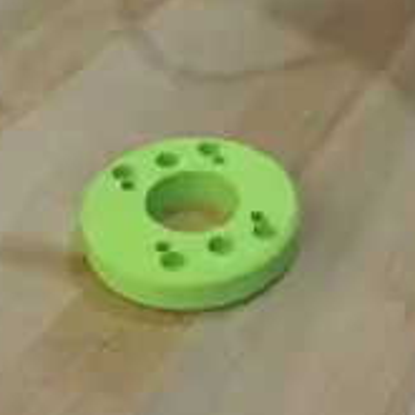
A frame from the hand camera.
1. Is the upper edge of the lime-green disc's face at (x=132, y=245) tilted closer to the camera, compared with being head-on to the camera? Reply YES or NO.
NO
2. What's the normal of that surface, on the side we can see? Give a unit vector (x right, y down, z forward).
[-0.02, -0.72, -0.69]
